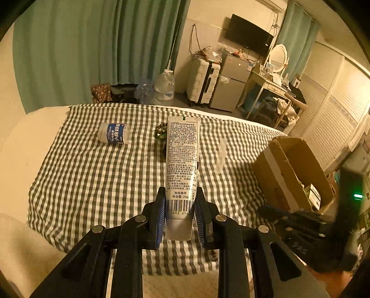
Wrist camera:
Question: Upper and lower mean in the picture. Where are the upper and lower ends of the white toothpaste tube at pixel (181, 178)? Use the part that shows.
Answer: (185, 116) and (177, 240)

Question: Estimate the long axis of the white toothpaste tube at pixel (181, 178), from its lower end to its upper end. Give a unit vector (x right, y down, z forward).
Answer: x=0.06, y=-0.94, z=0.34

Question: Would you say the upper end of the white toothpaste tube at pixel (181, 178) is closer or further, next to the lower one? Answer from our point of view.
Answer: Further

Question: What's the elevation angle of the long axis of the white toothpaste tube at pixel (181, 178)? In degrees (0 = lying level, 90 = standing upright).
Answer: 22°

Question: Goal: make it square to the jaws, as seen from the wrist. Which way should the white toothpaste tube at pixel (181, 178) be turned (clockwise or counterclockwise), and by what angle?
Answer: Turn it 4° counterclockwise

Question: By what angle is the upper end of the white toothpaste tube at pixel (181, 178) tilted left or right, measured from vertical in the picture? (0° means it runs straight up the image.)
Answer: 4° right

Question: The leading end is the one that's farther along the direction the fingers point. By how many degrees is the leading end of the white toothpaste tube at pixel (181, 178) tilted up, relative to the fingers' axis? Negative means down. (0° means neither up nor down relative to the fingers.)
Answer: 58

